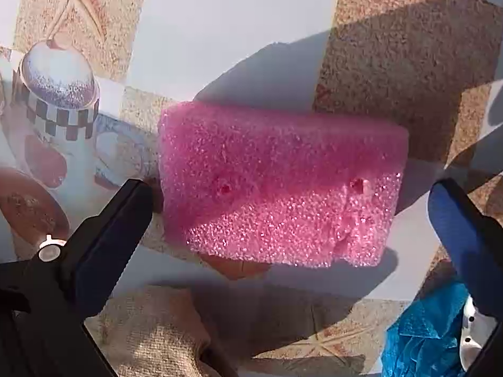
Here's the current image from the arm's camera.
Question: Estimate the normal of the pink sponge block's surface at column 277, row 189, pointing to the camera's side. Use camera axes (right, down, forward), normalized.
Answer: [-0.12, 0.39, -0.91]

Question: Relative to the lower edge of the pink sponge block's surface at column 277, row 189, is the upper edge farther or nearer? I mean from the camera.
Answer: Nearer.

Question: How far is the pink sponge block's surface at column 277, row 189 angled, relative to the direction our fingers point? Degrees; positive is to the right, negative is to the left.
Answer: -1

